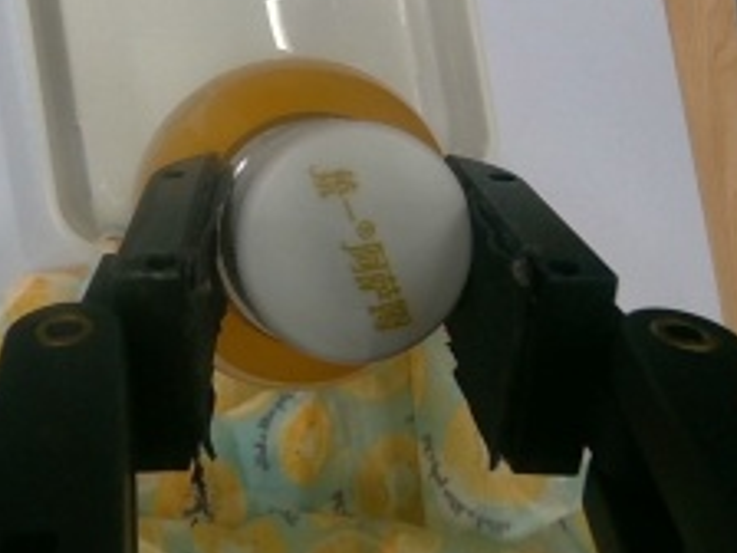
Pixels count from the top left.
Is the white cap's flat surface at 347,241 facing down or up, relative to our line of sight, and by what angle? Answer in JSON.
{"direction": "down", "degrees": 1}
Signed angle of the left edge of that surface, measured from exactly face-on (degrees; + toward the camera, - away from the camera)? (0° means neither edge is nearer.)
11
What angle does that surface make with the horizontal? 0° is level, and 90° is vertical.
10°
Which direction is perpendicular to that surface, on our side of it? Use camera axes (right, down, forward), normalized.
[0.21, 0.06, -0.98]
